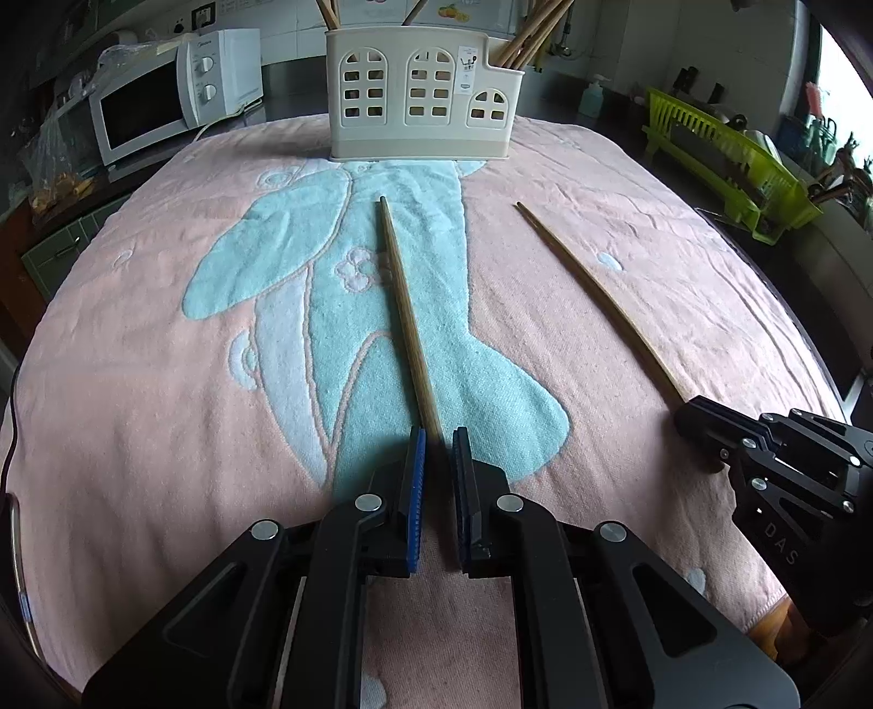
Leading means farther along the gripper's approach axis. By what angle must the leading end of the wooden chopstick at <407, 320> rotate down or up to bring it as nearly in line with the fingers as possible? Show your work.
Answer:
Ends: upper <382, 196>; lower <435, 444>
Axis, lower to upper (right, down, forward): [-0.21, -0.81, 0.55]
Fingers: [0.00, -0.27, 0.96]
Result: Turn it 40° down
